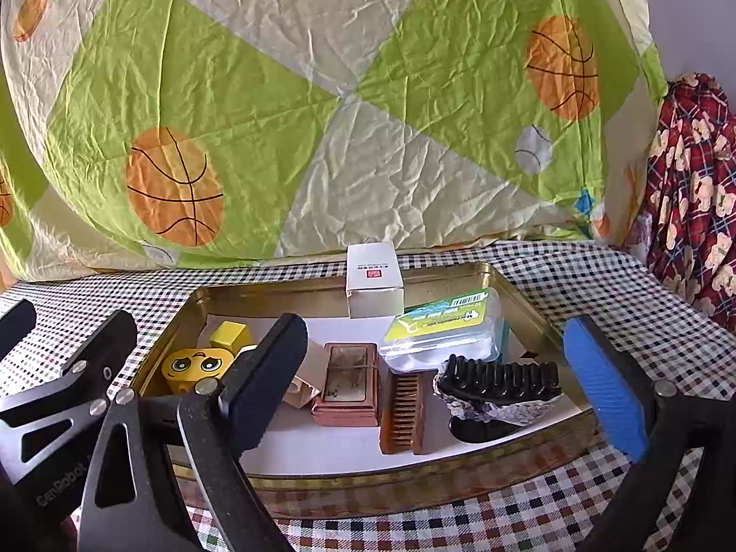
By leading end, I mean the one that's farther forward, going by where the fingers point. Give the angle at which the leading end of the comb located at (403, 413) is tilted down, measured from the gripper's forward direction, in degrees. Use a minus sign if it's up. -5
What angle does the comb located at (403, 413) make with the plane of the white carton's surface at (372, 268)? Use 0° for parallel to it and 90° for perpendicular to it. 3 degrees
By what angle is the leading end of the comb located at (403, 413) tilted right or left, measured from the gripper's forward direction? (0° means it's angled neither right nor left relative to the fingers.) 1 degree right
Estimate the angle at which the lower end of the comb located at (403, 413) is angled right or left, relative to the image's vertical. 6 degrees left
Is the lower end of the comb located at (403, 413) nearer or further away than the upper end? nearer
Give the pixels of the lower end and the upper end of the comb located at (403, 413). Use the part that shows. (399, 456) and (408, 370)
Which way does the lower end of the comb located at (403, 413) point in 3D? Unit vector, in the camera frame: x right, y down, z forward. [-0.19, 0.48, -0.86]
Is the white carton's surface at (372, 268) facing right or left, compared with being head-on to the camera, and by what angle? 5 degrees left
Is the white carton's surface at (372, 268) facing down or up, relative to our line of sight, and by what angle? 60 degrees up
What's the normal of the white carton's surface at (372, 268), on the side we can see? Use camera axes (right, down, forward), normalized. [-0.05, -0.85, -0.52]
